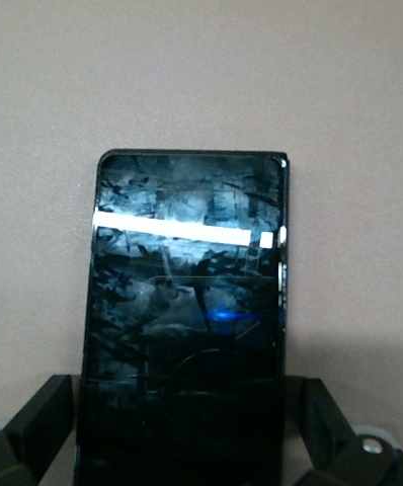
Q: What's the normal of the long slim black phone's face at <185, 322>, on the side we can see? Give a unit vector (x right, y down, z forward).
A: (-0.08, -0.13, -0.99)
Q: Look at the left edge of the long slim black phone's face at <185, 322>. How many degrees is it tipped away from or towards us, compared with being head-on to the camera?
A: 7° away from us
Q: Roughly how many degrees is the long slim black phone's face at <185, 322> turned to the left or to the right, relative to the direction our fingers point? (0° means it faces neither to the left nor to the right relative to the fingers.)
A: 3° to the left
